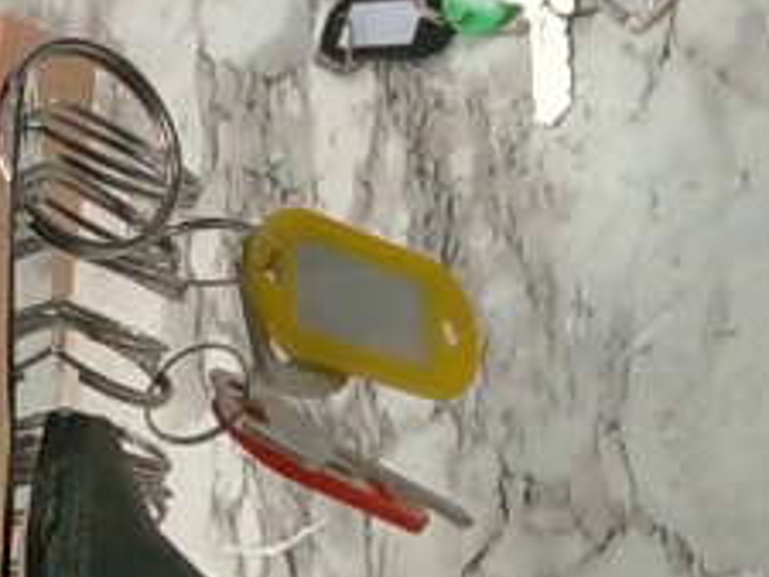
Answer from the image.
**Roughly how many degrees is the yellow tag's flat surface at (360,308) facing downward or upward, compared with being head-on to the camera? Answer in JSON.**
{"direction": "up", "degrees": 11}

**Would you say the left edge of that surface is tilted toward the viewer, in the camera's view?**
yes

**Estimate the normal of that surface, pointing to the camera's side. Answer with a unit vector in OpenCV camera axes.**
(0.75, -0.14, -0.64)

